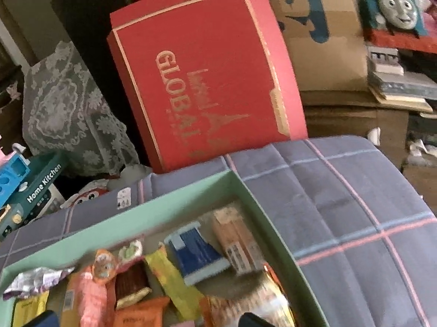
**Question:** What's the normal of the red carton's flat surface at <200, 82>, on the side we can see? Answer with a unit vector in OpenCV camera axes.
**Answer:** (-0.09, 0.28, -0.96)

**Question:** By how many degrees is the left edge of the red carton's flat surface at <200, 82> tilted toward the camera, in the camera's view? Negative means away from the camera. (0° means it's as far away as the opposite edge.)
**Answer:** -8

